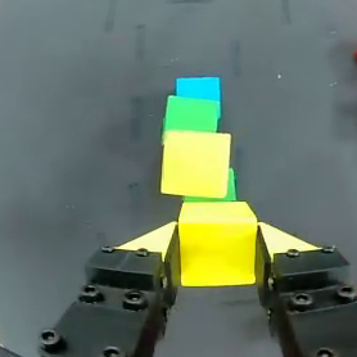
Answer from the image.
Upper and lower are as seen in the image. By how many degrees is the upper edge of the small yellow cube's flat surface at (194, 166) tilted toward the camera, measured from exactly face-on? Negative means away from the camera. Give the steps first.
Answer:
Normal (right, down, forward): x=-0.09, y=0.10, z=-0.99
Result: 3
